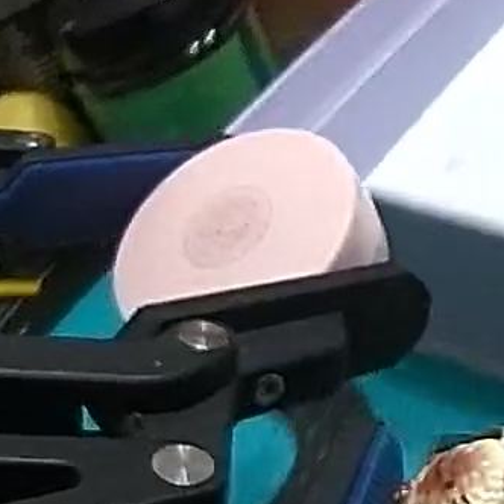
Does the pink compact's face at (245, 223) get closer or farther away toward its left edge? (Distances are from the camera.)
farther away
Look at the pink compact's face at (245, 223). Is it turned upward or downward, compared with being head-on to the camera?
upward
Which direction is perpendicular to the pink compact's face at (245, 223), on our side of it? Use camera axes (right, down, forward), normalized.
[-0.44, -0.59, -0.68]
